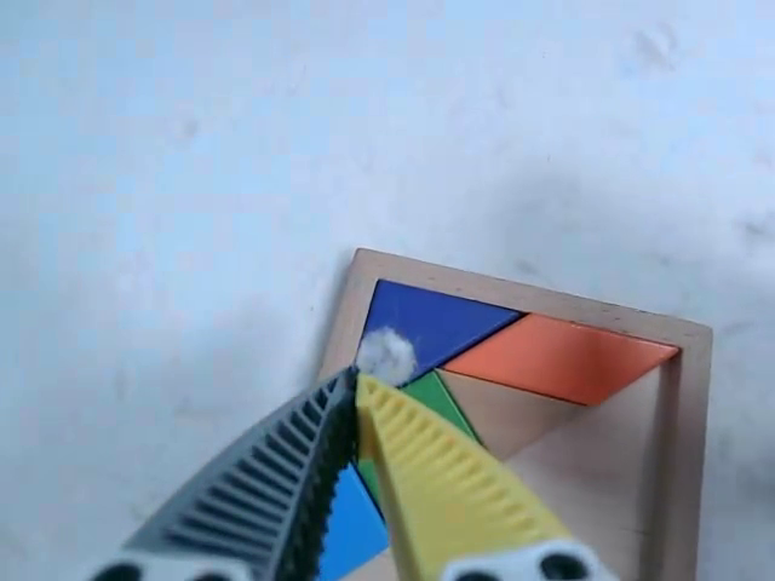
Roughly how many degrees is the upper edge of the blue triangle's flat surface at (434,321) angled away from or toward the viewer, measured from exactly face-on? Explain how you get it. Normal (right, down, forward): x=0.01, y=-0.36, z=-0.93
Result: away from the viewer by 18°
